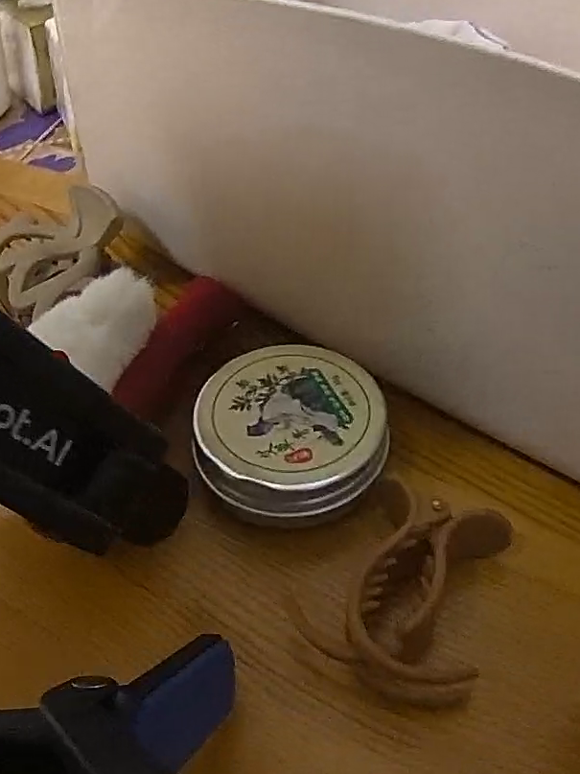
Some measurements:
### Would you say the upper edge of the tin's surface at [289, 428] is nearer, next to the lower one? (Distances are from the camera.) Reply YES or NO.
NO

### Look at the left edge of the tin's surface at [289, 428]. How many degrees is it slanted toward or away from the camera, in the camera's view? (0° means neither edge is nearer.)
3 degrees away

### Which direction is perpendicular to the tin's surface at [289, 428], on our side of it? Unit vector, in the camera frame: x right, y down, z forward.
(-0.03, -0.68, -0.74)

